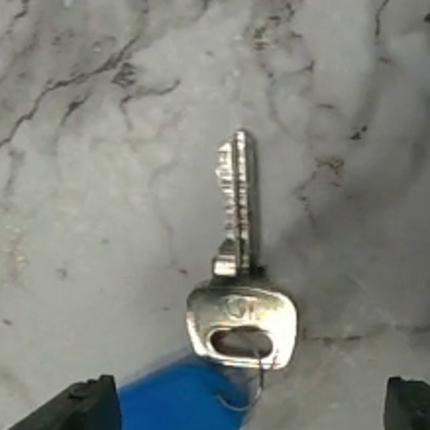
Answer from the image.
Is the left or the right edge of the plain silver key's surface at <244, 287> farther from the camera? the left edge
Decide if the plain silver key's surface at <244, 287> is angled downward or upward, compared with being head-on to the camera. downward
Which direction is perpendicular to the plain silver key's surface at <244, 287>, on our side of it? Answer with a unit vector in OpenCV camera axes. [-0.38, 0.29, -0.88]
